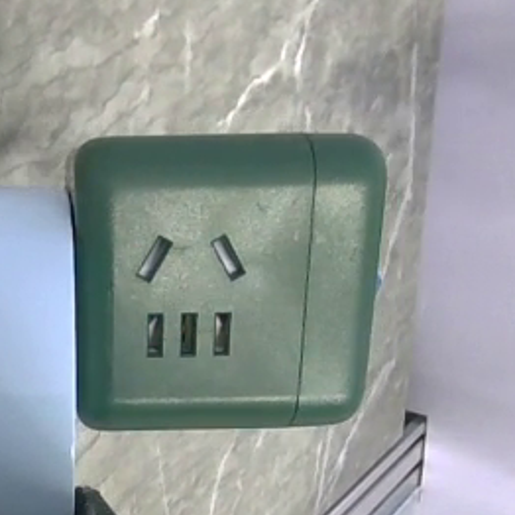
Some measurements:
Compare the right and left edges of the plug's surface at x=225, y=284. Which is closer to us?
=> left
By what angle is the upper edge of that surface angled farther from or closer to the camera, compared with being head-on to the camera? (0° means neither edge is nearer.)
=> closer by 3 degrees
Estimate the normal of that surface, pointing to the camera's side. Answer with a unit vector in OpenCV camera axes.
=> [0.32, 0.03, -0.95]
